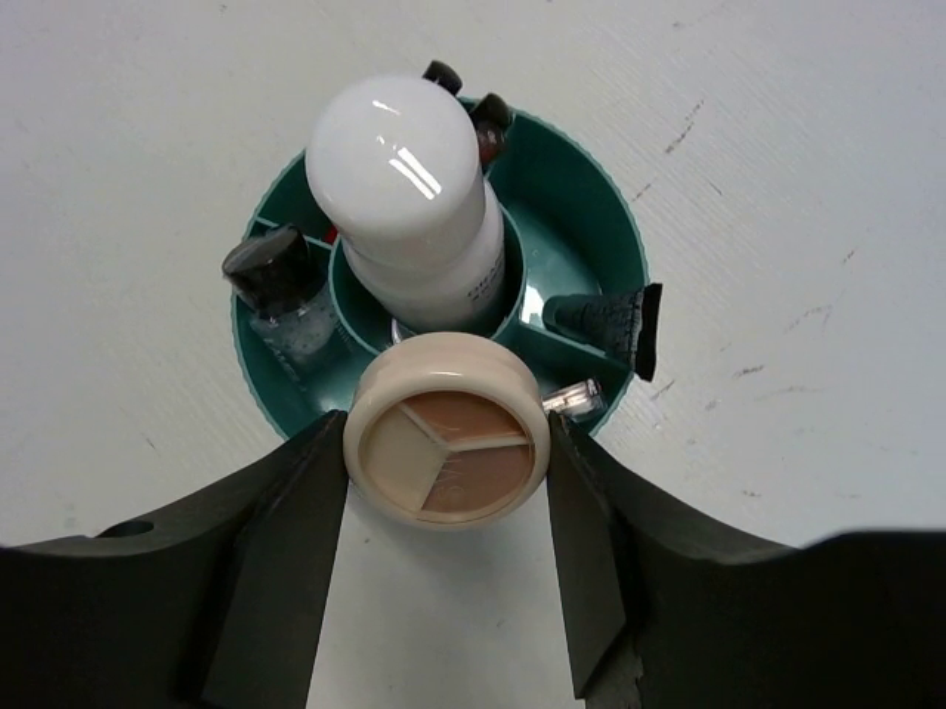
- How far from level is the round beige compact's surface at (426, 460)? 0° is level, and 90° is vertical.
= 29°
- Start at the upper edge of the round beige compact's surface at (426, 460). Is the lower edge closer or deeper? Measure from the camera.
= Deeper
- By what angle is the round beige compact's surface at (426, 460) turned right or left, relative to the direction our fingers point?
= Right by 3°
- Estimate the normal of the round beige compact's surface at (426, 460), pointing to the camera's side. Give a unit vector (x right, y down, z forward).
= (0.04, 0.34, -0.94)
